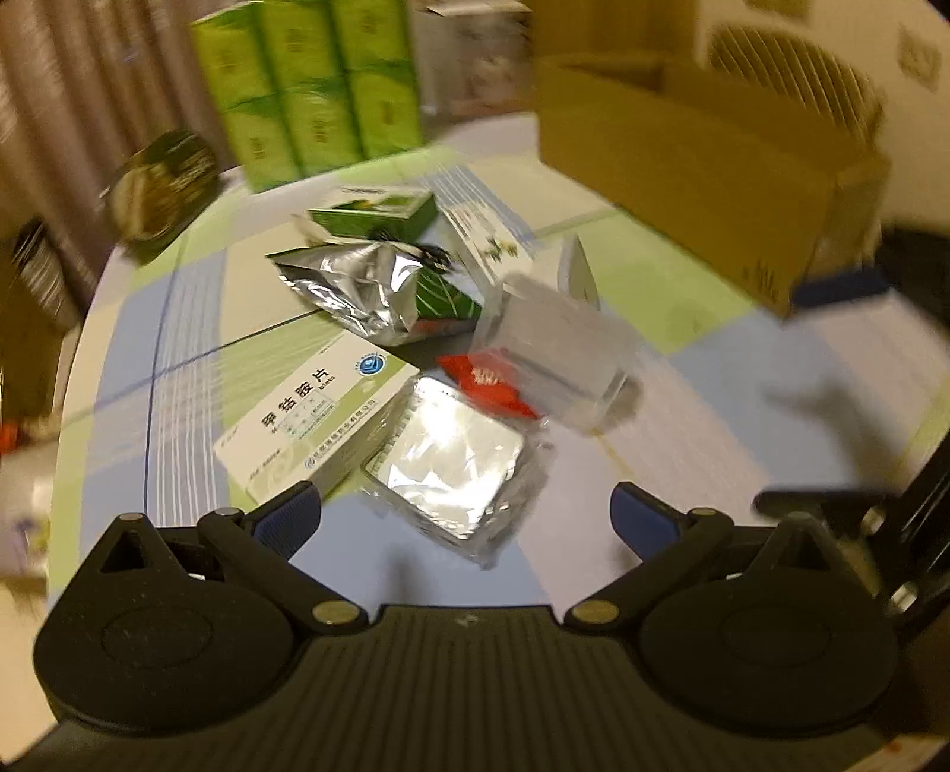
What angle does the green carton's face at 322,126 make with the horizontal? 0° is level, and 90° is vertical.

89°

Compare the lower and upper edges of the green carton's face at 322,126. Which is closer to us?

Upper

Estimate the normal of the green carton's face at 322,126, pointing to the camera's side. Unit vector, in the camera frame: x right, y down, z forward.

[0.28, 0.75, -0.60]

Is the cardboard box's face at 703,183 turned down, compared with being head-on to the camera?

Yes

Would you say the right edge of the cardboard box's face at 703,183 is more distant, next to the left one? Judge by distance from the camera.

No

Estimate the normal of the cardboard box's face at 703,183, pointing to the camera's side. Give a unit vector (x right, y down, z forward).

[-0.86, 0.46, -0.23]

